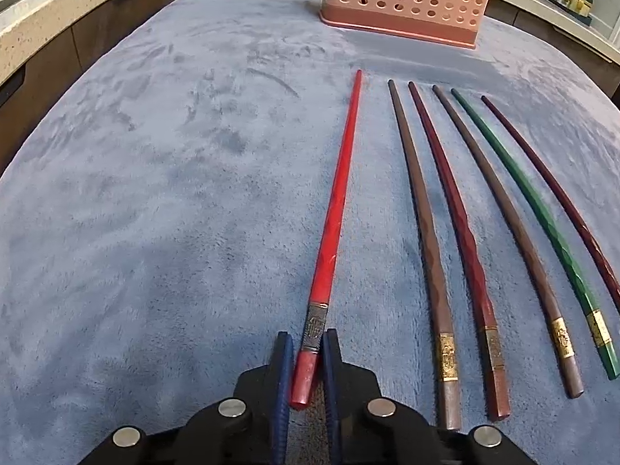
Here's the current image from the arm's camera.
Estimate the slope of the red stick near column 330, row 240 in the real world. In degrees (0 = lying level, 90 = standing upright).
0 deg
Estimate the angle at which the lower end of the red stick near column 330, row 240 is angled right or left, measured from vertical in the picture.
10 deg left
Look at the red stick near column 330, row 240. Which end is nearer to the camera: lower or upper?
lower
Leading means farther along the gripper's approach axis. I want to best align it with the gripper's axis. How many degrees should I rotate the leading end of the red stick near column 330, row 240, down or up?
turn it 40 deg down
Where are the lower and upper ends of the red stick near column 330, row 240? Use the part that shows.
column 297, row 409 and column 359, row 69
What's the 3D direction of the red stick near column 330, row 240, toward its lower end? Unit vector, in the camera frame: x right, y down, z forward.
[-0.18, 0.78, -0.60]
